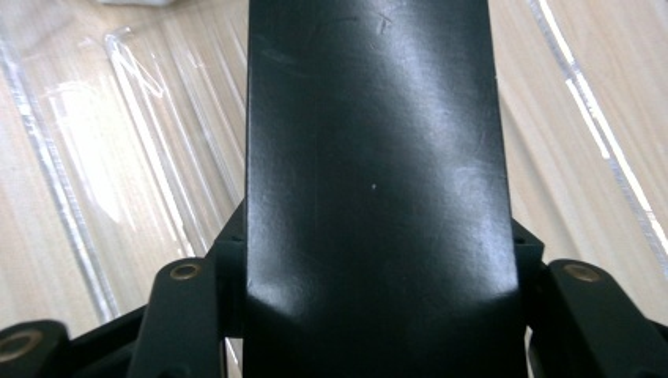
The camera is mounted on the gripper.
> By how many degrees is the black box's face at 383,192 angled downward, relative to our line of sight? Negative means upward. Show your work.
Normal (right, down, forward): [0.03, -0.14, -0.99]
Result: -8
